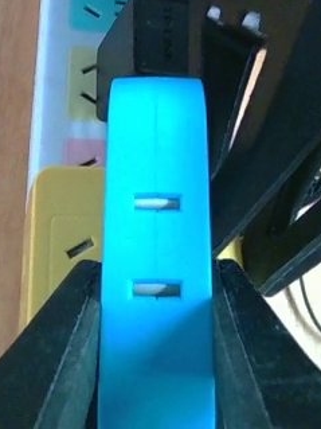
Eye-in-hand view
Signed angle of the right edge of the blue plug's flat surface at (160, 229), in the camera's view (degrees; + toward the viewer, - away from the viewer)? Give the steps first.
Normal (right, down, forward): x=0.03, y=-0.15, z=-0.99
Result: -2
